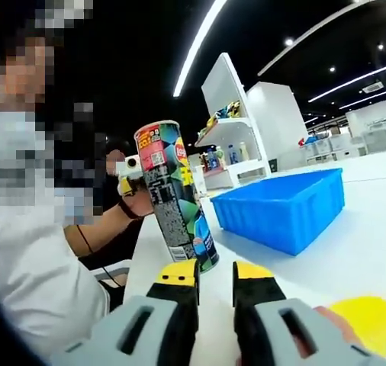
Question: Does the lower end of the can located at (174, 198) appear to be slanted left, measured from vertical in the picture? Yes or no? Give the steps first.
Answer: Ends: lower (202, 272); upper (154, 122)
Result: No

